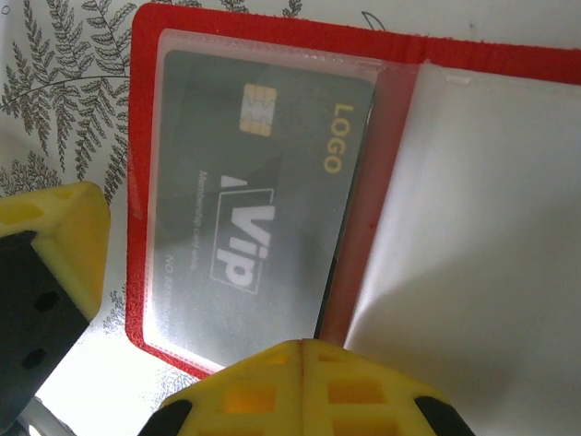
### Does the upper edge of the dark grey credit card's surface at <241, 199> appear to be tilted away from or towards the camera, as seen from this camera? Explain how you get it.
Normal (right, down, forward): x=-0.47, y=0.20, z=-0.86
Result: Towards the camera.

